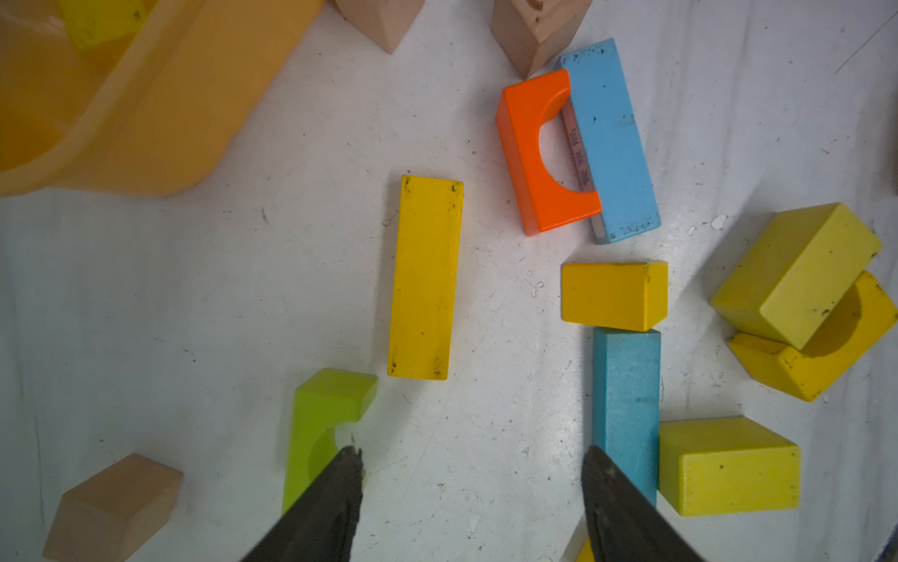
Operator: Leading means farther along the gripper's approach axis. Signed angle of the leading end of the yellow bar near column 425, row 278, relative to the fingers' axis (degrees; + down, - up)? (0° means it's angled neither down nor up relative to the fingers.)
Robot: -67
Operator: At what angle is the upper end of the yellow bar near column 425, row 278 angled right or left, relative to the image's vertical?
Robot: Right by 5 degrees
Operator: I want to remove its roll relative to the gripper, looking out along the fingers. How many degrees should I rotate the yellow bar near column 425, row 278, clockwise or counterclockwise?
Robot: Turn it counterclockwise by 6 degrees
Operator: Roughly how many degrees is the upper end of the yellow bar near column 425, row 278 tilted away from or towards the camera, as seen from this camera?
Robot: Towards by 5 degrees
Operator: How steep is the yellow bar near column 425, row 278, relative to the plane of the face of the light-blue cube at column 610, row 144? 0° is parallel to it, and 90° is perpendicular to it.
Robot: 1 degree
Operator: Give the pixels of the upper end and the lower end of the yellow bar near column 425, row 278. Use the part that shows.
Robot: column 433, row 178 and column 417, row 379
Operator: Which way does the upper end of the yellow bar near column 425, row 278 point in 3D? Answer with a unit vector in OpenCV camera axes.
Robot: x=0.09, y=-0.99, z=-0.08
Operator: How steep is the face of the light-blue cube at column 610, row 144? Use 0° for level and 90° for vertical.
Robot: 1 degree
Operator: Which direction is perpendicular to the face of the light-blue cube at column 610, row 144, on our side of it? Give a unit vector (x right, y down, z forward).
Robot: x=0.02, y=0.07, z=-1.00
